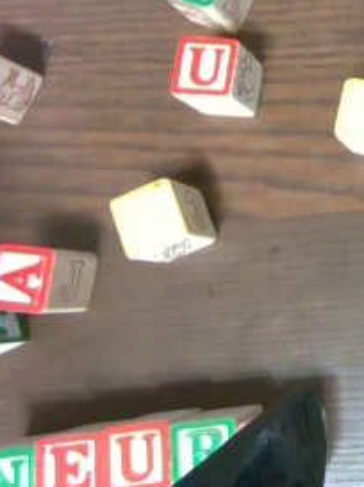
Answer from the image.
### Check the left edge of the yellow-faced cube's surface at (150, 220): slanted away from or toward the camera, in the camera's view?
away from the camera

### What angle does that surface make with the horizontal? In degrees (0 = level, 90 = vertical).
2°

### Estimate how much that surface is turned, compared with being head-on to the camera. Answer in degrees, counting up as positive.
7

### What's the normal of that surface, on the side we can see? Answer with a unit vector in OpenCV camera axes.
[-0.48, -0.06, -0.87]

